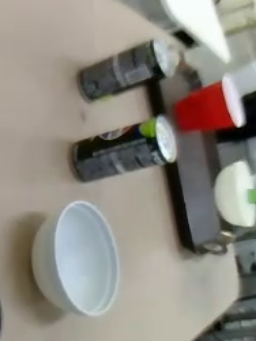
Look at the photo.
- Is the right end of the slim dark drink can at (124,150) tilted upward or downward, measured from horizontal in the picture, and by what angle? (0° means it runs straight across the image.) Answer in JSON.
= {"direction": "up", "degrees": 12}
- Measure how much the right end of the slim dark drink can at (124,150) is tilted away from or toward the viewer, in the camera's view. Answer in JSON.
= {"direction": "toward", "degrees": 25}
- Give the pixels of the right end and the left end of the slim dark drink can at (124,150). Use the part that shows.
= (176,140) and (73,162)
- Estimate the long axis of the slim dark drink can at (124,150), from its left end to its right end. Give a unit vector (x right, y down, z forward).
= x=0.89, y=-0.17, z=-0.42
